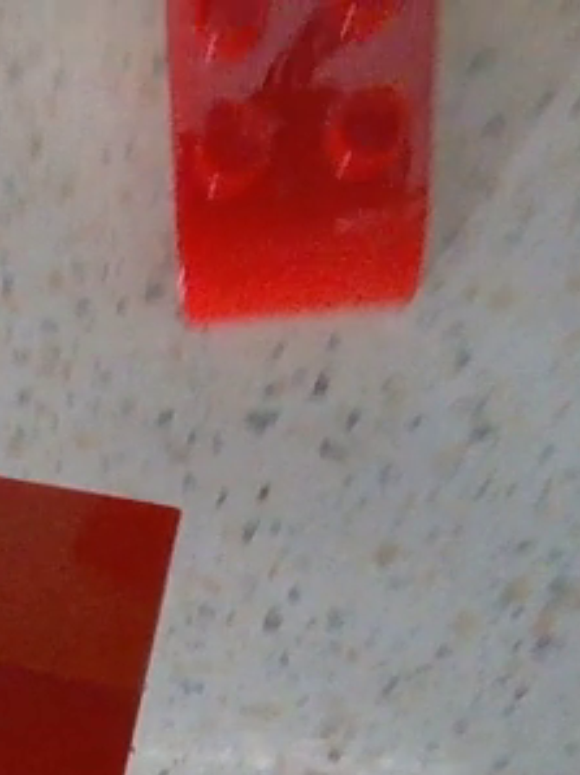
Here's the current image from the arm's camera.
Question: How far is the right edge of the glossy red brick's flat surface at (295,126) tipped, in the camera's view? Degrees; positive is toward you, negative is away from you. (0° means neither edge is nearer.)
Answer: 0

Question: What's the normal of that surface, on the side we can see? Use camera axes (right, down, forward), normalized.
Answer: x=0.00, y=0.23, z=-0.97

